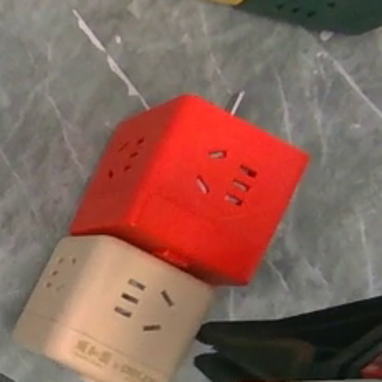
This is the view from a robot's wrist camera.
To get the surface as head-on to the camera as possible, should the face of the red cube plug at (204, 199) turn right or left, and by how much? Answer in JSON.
{"turn": "left", "degrees": 31}
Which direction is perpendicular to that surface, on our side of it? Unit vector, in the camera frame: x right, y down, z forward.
x=0.50, y=-0.02, z=-0.87
